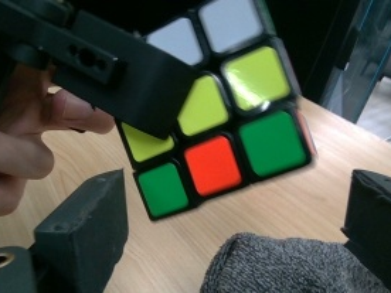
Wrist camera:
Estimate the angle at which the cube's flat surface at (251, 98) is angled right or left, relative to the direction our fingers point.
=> 17° left
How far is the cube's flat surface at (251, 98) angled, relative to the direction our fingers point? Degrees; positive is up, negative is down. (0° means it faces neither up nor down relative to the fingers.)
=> 8
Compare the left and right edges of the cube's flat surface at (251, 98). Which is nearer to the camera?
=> the right edge
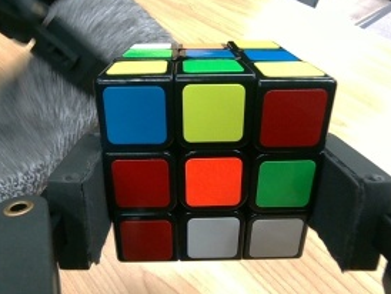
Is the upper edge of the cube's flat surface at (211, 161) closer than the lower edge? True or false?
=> true
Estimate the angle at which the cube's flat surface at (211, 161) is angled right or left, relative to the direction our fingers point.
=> 0°
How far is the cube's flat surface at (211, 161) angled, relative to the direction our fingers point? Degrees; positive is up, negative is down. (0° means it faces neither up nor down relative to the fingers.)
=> -4
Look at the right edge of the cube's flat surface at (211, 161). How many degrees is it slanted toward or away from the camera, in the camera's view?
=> 7° away from the camera
